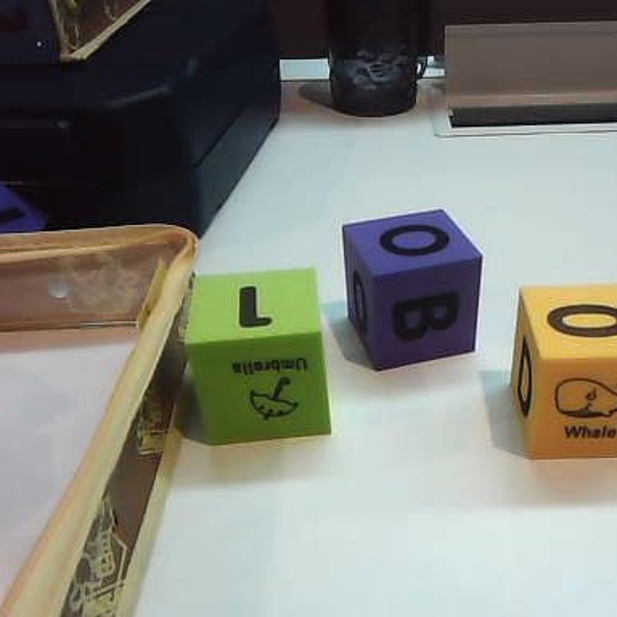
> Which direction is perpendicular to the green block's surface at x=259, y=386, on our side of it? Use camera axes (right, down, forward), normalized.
(0.05, 0.54, -0.84)
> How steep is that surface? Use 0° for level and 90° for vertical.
89 degrees
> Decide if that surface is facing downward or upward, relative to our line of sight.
Down
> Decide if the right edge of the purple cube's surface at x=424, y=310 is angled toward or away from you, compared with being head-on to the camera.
Away
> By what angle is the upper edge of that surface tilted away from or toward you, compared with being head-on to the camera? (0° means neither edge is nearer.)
Toward by 32 degrees
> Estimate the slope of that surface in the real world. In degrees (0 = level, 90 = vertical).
90 degrees
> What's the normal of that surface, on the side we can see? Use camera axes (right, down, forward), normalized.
(0.20, 0.50, -0.84)
